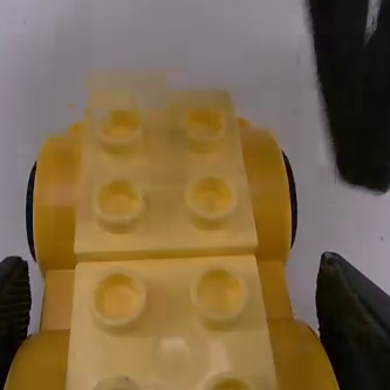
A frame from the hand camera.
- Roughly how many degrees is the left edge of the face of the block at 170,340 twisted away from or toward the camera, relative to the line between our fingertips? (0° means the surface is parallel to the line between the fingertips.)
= 1° toward.
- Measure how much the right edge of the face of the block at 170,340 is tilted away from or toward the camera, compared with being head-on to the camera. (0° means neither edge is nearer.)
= 0°.
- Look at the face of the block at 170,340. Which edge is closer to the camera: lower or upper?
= Lower.
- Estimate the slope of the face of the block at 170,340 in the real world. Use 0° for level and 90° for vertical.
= 1°.
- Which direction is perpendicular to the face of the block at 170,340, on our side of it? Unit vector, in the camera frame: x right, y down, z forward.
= [0.04, -0.48, -0.87]
